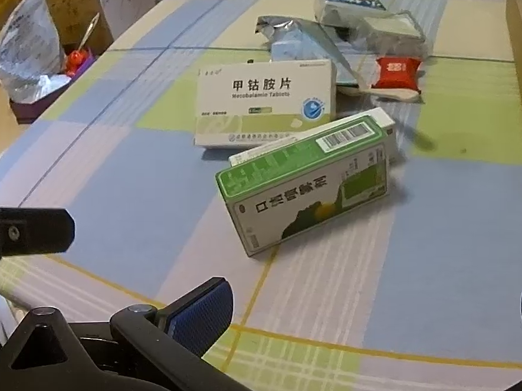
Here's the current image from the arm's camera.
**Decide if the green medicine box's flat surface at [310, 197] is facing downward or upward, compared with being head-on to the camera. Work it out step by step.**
Normal (right, down, forward): [0.32, 0.60, -0.74]
Result: downward

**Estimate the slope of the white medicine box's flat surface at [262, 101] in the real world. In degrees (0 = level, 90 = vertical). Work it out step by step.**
Normal (right, down, forward): [-0.33, -0.01, -0.95]
Up: [-0.23, -0.68, -0.69]
Result: 43°

